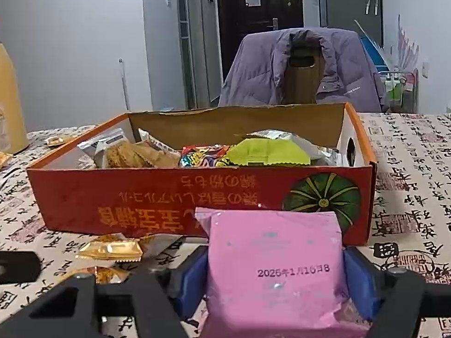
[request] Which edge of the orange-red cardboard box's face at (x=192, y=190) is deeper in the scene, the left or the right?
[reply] The left edge
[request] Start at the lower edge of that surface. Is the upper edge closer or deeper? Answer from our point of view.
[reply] Closer
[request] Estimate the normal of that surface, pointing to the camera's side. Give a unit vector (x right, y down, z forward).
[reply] (-0.23, 0.43, -0.87)
